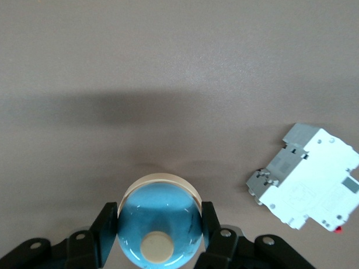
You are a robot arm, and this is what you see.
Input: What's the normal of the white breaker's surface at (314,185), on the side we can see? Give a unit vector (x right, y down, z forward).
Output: (0.01, 0.19, -0.98)
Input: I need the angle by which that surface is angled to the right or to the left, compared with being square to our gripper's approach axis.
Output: 1 degree to the left.
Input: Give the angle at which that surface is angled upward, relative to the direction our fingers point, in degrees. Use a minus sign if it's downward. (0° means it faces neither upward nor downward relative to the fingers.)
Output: -3
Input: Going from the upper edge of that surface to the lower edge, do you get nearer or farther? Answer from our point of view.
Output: Farther.
